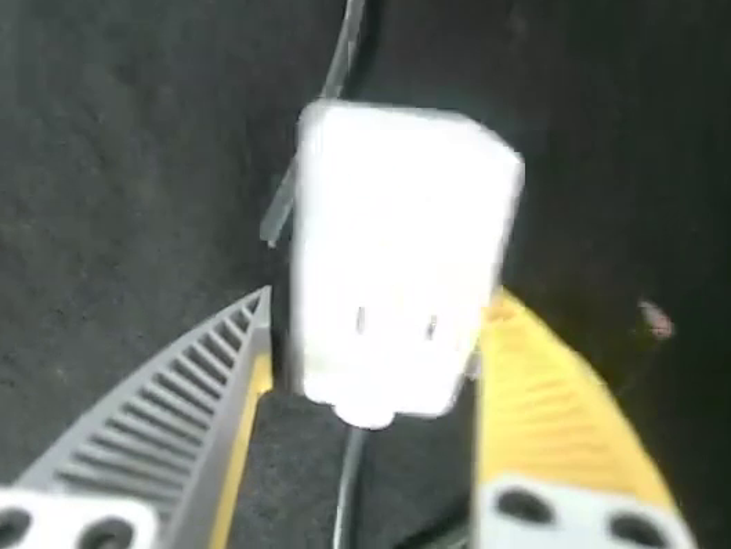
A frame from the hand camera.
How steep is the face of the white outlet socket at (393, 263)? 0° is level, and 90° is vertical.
6 degrees
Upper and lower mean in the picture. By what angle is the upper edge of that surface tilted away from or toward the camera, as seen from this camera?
22 degrees toward
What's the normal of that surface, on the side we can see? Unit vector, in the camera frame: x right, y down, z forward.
x=-0.03, y=0.40, z=-0.92
